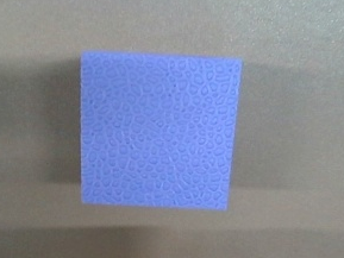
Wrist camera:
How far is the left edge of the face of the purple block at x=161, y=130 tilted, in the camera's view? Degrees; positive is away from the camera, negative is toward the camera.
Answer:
0
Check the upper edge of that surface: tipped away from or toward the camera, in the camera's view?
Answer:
toward
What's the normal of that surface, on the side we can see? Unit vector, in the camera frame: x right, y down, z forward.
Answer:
[0.02, 0.15, -0.99]
